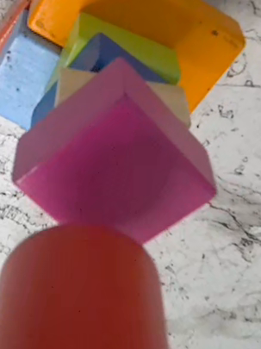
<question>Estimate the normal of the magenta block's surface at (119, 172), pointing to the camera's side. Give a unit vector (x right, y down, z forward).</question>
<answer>(0.06, 0.60, -0.79)</answer>
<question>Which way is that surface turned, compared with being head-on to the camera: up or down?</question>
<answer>down</answer>
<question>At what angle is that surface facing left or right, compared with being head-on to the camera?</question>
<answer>3 deg right</answer>
